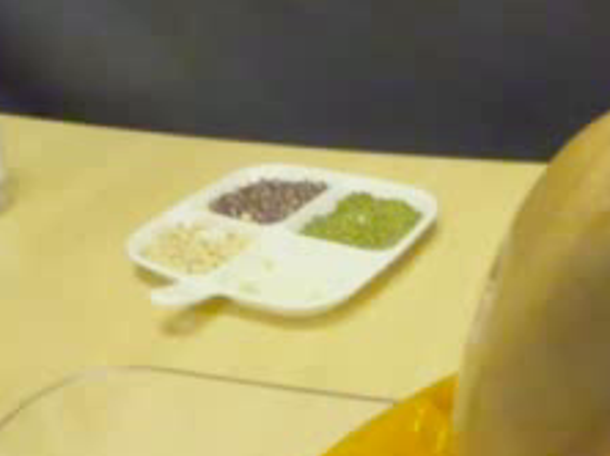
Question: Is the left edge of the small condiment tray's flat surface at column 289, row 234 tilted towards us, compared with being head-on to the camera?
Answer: No.

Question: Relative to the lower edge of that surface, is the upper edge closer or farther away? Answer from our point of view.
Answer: Farther away.

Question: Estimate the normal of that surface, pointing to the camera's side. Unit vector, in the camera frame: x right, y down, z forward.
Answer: [-0.10, -0.87, -0.48]

